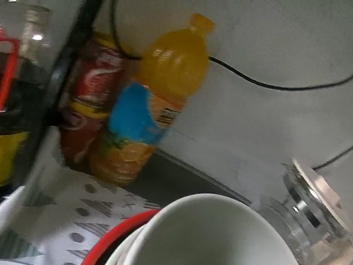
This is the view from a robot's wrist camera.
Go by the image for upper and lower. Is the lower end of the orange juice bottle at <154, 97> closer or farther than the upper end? farther
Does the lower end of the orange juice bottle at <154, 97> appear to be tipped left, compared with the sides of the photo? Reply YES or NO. YES
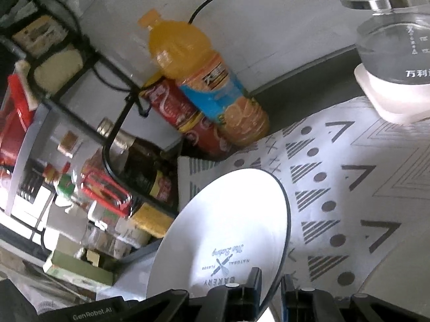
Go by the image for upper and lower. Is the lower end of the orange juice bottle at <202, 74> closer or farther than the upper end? farther
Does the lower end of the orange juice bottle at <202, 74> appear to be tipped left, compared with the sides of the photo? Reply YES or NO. NO
